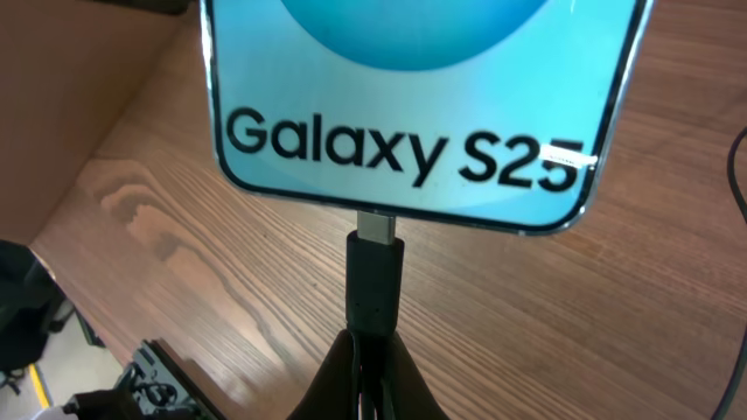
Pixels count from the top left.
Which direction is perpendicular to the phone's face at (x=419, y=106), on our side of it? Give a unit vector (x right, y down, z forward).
(-0.20, 0.29, -0.94)
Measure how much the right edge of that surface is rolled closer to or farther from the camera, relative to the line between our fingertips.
12° closer to the camera
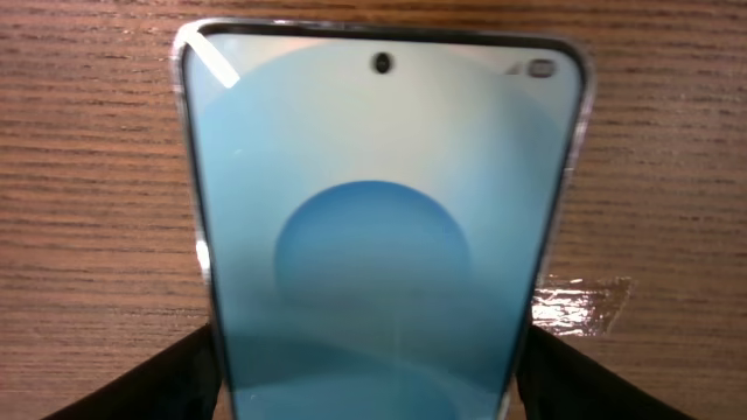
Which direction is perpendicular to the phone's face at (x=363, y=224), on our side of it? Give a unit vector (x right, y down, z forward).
(0.00, 0.39, -0.92)
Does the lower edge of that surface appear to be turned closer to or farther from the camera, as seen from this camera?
Farther from the camera
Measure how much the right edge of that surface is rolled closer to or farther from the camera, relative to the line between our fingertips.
0°
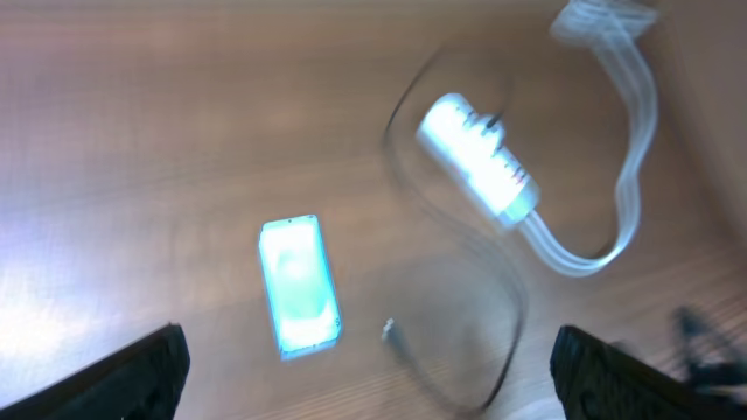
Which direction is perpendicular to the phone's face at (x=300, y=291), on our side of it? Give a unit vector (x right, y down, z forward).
(0.22, -0.23, -0.95)
